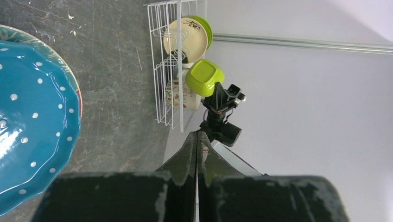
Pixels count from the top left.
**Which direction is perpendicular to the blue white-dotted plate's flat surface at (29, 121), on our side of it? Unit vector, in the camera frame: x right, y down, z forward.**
(0.96, 0.12, -0.24)

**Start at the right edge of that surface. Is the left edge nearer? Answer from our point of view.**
Yes

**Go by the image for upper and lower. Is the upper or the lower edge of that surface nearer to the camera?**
The upper edge

